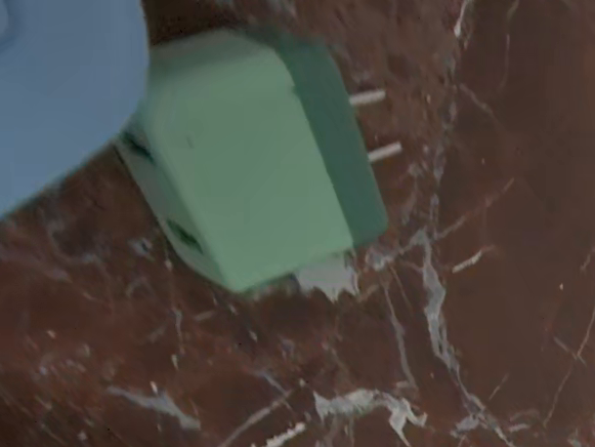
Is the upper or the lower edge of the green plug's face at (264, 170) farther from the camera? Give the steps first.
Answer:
Normal (right, down, forward): (0.48, 0.20, -0.86)
Result: lower
